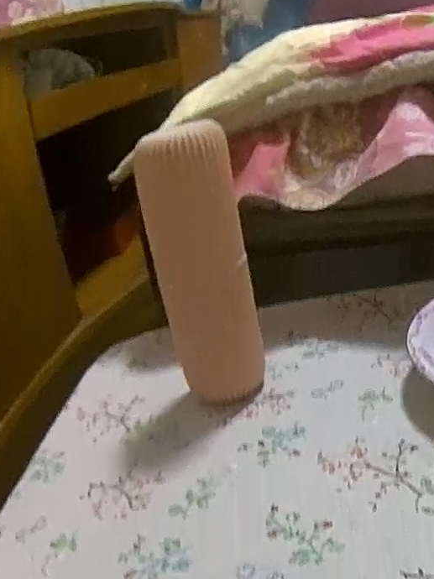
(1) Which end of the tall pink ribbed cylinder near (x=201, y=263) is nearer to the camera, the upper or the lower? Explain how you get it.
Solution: Ends: upper (x=180, y=124); lower (x=231, y=403)
Axis, lower to upper (right, down, forward): [-0.20, -0.91, -0.36]
Result: The upper end
